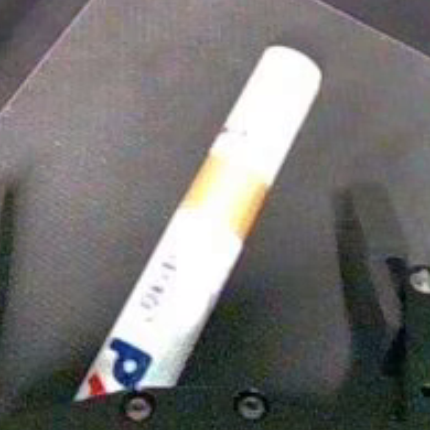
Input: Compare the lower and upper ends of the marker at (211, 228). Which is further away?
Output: Upper.
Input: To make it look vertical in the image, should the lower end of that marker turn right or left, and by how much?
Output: Turn it 27 degrees right.
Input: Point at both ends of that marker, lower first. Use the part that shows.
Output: (113, 422) and (299, 53)
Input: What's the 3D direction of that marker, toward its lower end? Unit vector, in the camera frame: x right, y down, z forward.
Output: x=-0.44, y=0.82, z=-0.36
